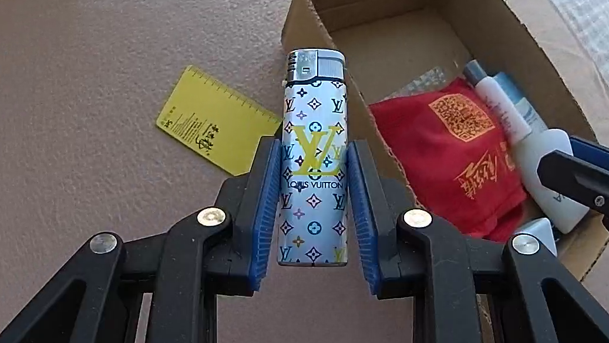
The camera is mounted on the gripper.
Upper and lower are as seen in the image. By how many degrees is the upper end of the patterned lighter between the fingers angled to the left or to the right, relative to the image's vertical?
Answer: 1° to the right.
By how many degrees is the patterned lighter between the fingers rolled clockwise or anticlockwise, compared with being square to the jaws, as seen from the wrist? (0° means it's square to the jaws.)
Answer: 1° clockwise.
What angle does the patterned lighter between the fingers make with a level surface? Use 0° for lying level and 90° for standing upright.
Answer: 7°.
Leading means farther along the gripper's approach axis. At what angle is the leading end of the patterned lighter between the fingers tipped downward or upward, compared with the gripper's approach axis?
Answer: 46° upward.
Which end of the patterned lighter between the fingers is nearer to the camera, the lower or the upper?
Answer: The lower end.
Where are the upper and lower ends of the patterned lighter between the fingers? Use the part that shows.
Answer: (314, 49) and (311, 265)
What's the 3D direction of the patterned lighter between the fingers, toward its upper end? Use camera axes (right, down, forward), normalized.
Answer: [0.02, -0.99, 0.17]
